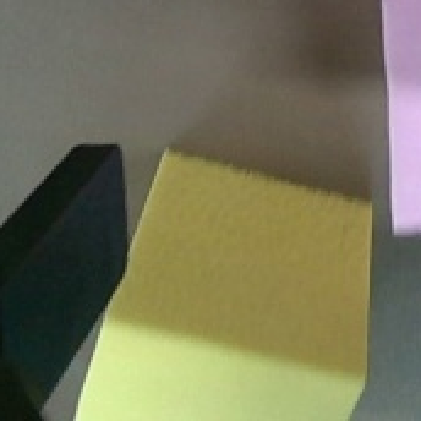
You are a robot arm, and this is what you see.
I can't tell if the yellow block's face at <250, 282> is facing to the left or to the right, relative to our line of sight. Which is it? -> right
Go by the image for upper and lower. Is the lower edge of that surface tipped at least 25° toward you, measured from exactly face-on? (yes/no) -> yes
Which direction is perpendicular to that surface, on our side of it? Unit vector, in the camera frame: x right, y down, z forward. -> x=0.23, y=-0.70, z=-0.68
